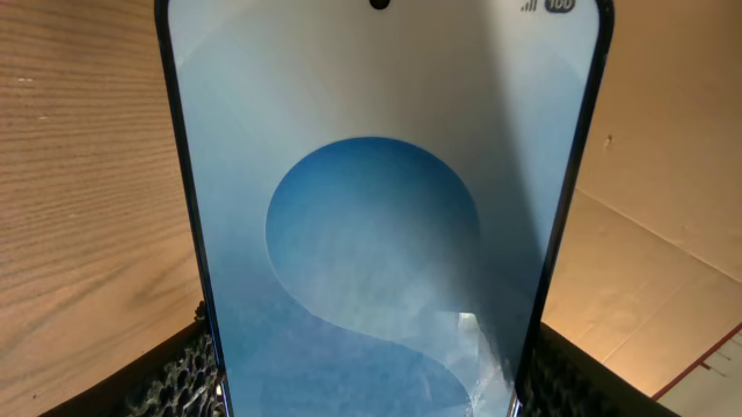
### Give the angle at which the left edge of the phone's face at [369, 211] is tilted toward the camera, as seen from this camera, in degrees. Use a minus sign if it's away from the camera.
-3

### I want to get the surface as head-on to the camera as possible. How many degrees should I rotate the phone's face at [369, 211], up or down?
turn it up by 21 degrees

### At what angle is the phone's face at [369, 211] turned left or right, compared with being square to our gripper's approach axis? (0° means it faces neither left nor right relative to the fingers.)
left by 2 degrees

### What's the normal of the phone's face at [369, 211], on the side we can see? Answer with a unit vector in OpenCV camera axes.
x=-0.04, y=0.35, z=-0.94

